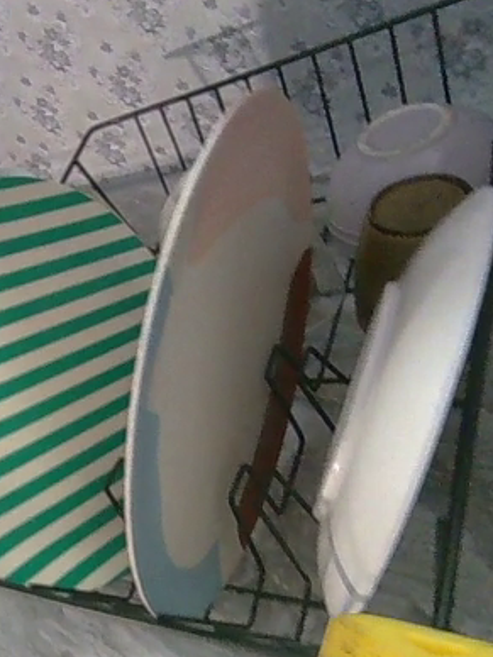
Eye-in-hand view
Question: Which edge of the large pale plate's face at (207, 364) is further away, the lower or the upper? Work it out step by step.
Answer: Normal (right, down, forward): x=0.96, y=0.13, z=-0.26
Result: Lower

